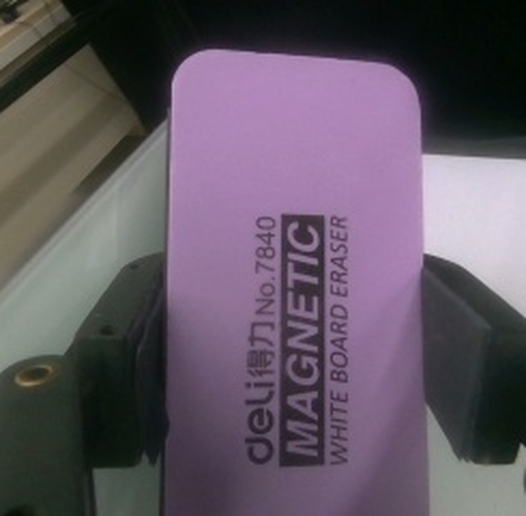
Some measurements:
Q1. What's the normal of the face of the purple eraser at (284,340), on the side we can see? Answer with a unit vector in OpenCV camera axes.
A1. x=0.14, y=-0.09, z=-0.99

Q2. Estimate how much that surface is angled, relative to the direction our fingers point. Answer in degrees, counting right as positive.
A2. 6

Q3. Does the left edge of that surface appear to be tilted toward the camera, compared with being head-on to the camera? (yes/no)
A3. Yes

